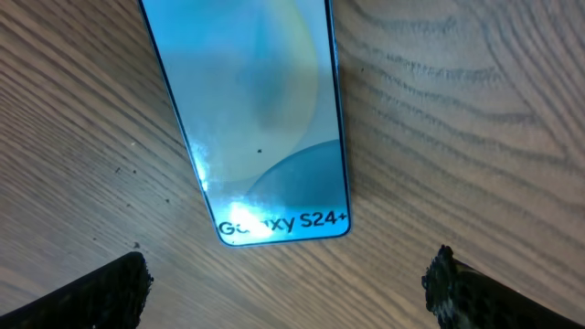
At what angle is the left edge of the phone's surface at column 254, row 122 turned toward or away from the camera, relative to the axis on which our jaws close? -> 3° away
